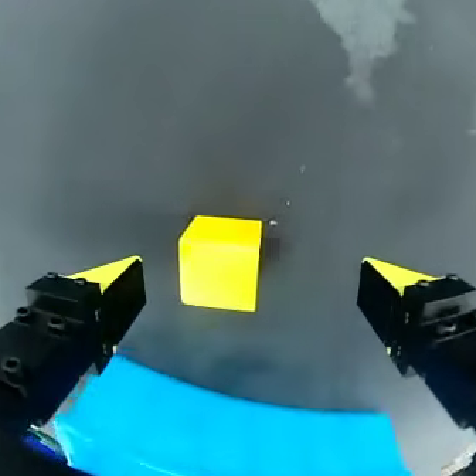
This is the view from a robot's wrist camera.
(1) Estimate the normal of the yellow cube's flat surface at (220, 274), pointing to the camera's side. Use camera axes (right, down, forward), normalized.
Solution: [-0.06, 0.26, -0.96]
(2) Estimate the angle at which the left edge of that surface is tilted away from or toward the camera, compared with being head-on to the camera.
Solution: 7° away
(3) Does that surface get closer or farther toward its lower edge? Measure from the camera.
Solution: farther
